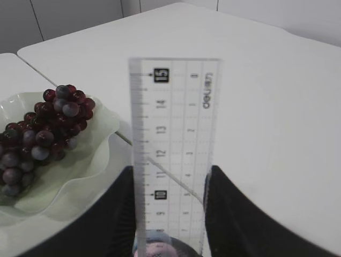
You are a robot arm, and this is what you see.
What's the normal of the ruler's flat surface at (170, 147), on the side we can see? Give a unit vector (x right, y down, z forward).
x=0.05, y=0.45, z=-0.89
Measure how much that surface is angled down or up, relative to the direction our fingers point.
0°
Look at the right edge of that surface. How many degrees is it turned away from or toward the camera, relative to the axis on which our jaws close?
away from the camera by 2°
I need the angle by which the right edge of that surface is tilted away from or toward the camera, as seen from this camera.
away from the camera by 4°
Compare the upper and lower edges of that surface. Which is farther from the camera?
the lower edge
